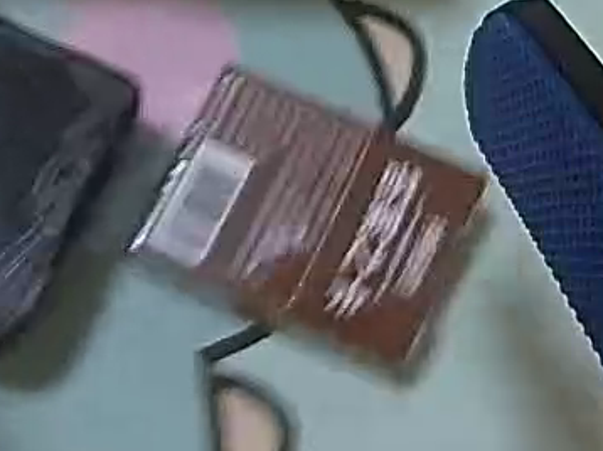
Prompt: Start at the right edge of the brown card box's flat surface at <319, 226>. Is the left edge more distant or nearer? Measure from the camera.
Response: nearer

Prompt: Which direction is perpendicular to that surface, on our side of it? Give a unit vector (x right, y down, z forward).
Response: (0.17, -0.13, -0.98)

